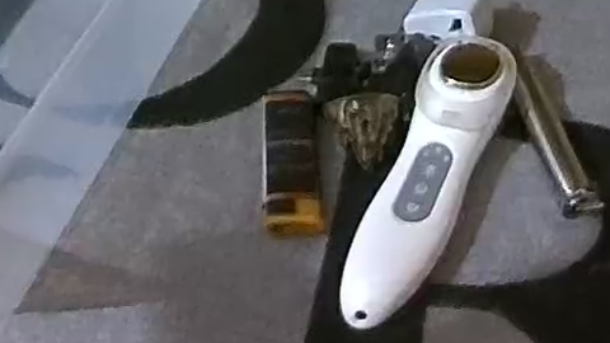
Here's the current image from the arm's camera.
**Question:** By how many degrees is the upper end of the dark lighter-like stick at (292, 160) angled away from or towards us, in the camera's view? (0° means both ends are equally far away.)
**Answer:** 40° away.

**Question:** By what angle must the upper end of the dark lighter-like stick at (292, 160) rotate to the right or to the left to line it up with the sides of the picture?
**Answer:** Turn it 2° right.

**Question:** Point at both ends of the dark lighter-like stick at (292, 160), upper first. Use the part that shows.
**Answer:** (289, 83) and (294, 236)

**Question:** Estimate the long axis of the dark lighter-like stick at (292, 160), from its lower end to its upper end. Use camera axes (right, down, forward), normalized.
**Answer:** [-0.03, -0.78, 0.63]

